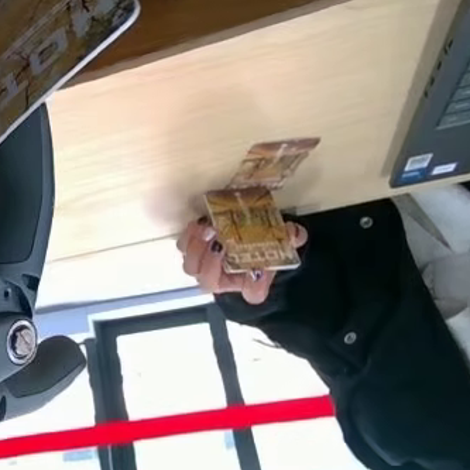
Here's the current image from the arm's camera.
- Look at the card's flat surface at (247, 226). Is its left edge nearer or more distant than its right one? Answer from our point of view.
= nearer
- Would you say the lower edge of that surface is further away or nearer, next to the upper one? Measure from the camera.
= nearer
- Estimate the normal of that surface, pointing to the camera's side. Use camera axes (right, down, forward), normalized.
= (0.23, -0.49, -0.84)
